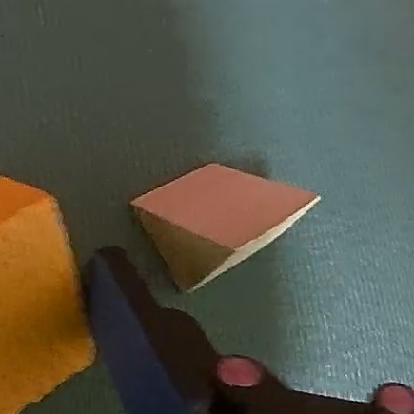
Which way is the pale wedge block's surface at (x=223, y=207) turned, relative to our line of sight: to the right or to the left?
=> To the left
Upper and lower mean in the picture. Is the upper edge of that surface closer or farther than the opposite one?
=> Farther
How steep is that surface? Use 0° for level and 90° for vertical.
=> 45°
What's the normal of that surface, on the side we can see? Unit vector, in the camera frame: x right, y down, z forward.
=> x=-0.11, y=-0.88, z=-0.47
